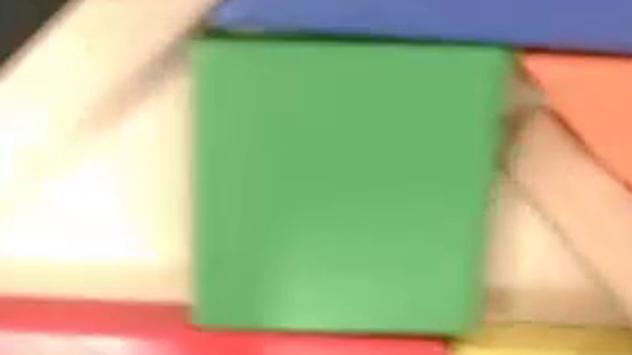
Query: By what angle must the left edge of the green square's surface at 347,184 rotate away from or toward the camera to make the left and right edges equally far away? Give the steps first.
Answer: Normal (right, down, forward): [0.02, 0.31, -0.95]
Result: turn it away from the camera by 3°
